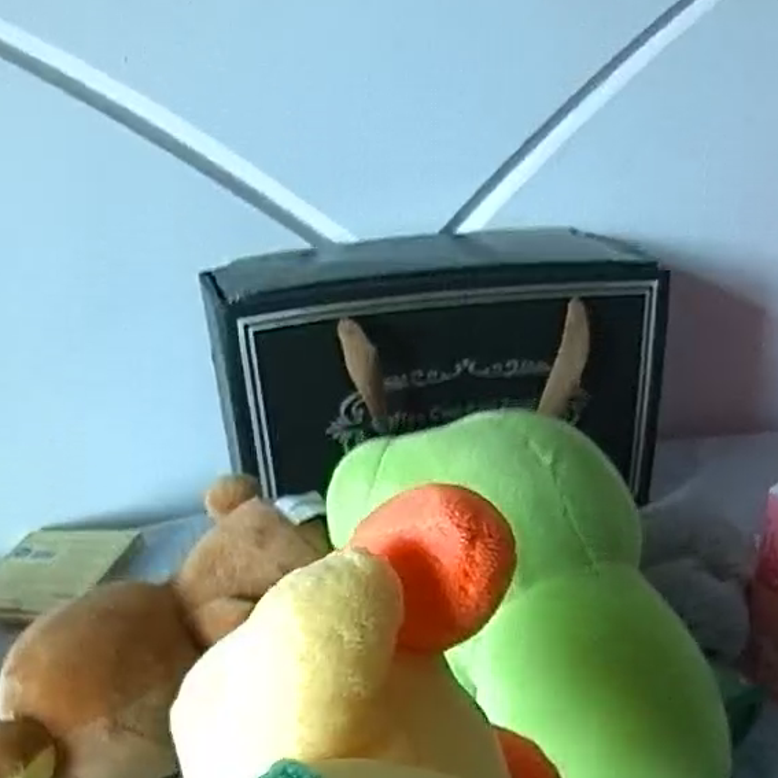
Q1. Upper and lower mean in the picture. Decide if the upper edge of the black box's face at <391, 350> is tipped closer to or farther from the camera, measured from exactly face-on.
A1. Closer to the camera

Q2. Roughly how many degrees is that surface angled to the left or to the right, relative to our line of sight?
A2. 14° to the right

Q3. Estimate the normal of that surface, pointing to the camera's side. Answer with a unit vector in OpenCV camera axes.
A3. [0.24, 0.30, -0.93]

